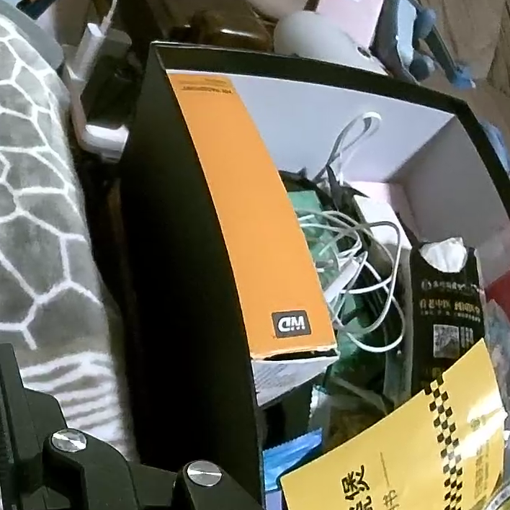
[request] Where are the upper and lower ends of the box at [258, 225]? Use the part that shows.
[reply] [189, 64] and [298, 395]
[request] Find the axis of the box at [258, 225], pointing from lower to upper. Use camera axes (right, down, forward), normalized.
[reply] x=-0.27, y=-0.84, z=0.47
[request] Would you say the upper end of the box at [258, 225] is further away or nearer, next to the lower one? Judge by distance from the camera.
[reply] further away
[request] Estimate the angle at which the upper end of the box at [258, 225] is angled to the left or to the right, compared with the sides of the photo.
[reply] 18° left
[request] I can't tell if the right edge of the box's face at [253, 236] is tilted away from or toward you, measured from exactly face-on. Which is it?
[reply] away
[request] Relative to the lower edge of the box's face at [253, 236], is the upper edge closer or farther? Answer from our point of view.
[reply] farther
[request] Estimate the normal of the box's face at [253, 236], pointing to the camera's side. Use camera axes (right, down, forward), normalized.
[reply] x=0.43, y=-0.54, z=-0.72
